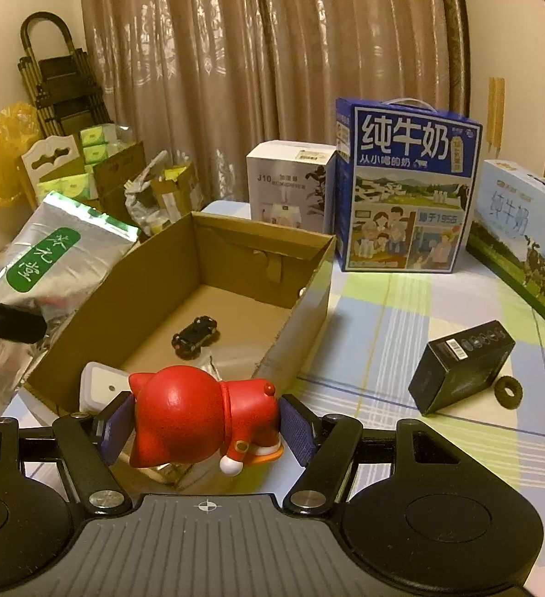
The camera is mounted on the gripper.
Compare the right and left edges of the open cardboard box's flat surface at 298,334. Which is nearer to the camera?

Left.

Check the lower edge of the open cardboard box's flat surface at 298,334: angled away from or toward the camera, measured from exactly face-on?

Away.

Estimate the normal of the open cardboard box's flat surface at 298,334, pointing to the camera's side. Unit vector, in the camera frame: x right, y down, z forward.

x=0.92, y=0.25, z=-0.30

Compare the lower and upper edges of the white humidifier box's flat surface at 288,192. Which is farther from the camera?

Lower.

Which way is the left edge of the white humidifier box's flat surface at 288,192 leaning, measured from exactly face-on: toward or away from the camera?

Away.

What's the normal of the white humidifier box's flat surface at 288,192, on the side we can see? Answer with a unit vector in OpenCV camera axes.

x=-0.38, y=0.56, z=-0.73

